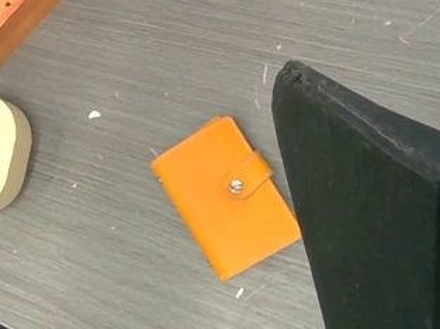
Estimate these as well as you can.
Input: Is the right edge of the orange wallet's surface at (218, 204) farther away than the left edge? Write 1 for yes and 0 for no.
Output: 0
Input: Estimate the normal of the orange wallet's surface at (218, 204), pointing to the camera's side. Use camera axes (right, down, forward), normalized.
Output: [-0.20, -0.06, -0.98]
